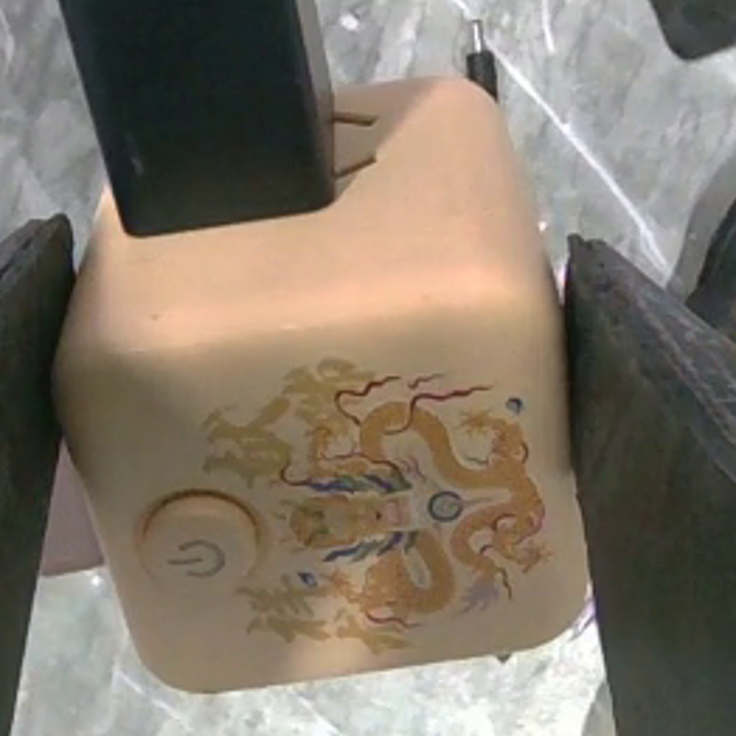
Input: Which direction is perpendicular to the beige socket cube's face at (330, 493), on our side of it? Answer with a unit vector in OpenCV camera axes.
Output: (0.00, 0.54, -0.84)
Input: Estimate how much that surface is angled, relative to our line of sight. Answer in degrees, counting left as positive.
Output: 2
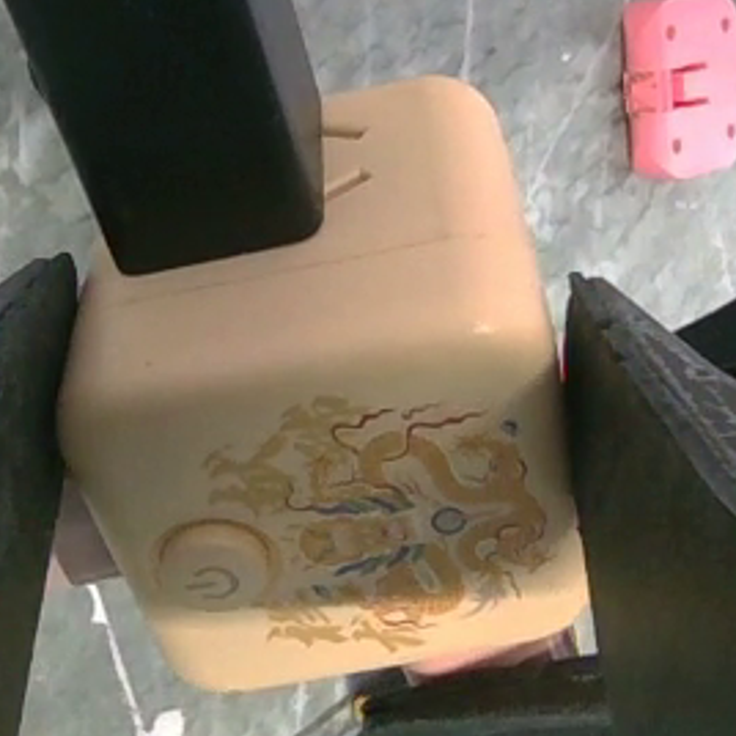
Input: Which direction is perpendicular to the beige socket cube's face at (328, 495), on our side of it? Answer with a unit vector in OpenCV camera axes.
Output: (0.00, 0.61, -0.79)
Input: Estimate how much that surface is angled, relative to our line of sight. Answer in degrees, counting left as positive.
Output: 2
